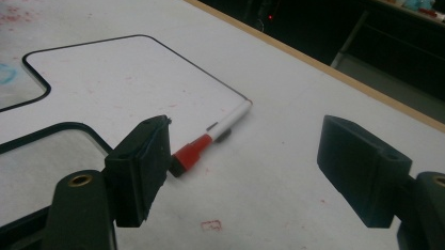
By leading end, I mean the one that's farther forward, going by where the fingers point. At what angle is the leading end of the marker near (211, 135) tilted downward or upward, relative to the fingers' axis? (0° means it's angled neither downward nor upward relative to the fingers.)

up by 10°

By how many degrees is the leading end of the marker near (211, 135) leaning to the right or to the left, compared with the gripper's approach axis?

right by 29°

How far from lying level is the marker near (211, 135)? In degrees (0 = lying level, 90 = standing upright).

5°

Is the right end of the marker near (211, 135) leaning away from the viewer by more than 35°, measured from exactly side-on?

yes

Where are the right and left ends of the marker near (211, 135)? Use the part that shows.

(251, 101) and (169, 171)

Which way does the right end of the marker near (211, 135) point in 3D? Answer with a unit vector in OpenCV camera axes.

(0.49, -0.41, 0.77)

